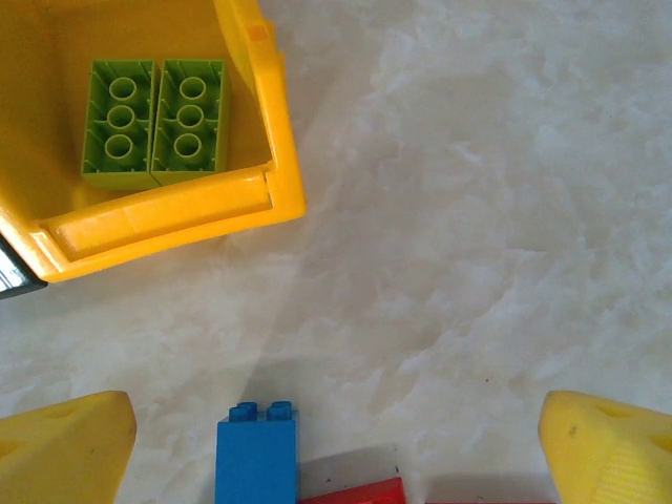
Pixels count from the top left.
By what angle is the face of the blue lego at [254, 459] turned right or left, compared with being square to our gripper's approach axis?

2 degrees right.

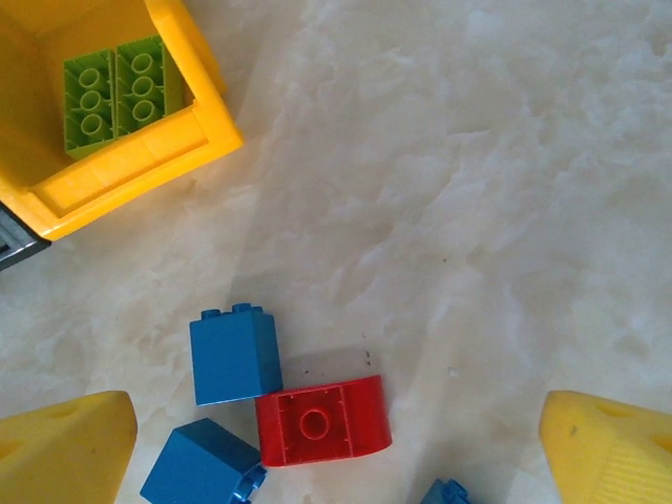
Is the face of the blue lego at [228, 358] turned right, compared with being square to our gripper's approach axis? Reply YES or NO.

NO

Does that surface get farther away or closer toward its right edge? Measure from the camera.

Closer.

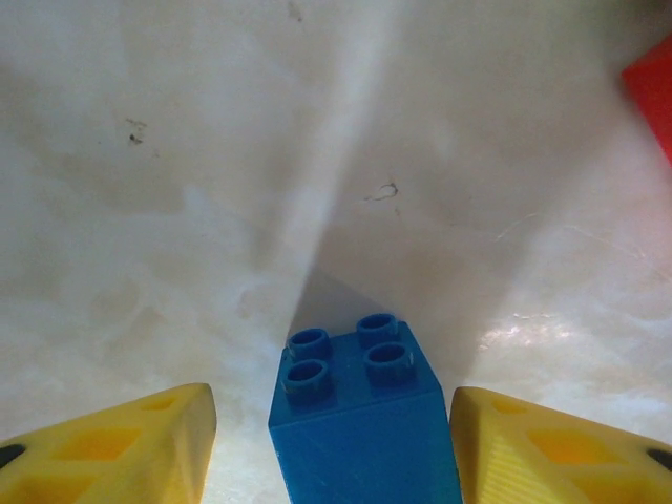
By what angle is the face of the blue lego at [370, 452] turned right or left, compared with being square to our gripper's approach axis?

2 degrees right.

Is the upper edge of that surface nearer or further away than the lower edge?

Nearer.

